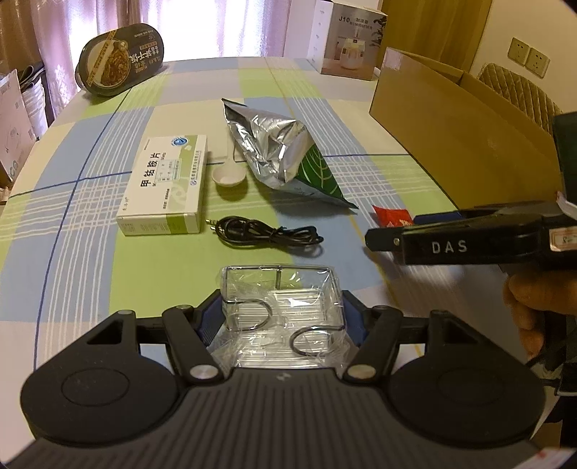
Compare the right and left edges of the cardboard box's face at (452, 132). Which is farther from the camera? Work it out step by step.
Normal (right, down, forward): (-0.95, 0.19, -0.25)
Result: the left edge
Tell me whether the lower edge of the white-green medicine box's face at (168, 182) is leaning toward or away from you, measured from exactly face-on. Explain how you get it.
Normal (right, down, forward): (0.15, -0.62, -0.77)
Result: toward me
